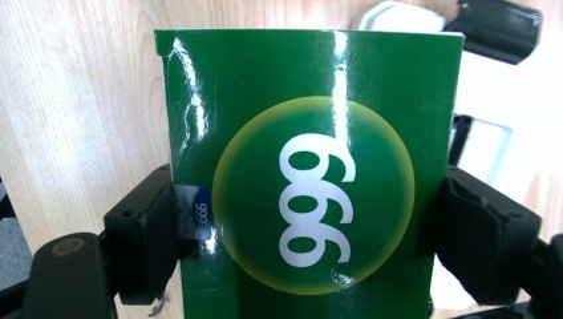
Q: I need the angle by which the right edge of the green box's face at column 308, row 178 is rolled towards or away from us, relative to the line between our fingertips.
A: away by 1°
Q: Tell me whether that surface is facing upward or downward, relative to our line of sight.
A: down
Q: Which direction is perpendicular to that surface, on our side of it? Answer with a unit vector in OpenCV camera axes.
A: x=0.03, y=0.23, z=-0.97
